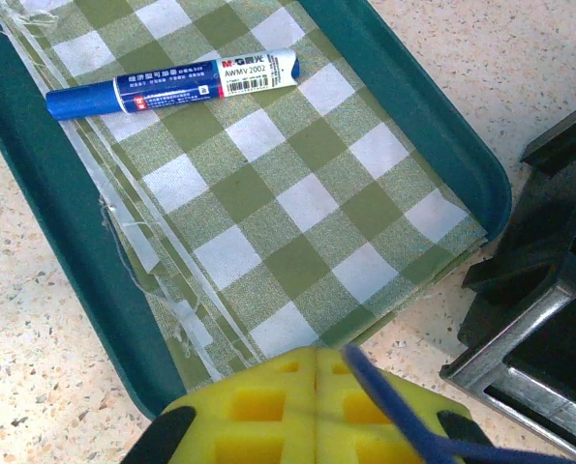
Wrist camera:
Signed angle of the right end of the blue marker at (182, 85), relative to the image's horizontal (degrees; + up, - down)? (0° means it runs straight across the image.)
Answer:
10
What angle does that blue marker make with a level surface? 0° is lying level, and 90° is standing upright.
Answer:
3 degrees.
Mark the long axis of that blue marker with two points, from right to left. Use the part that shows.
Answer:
(299, 65) and (48, 108)
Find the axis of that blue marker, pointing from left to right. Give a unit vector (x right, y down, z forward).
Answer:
x=0.97, y=-0.23, z=0.10
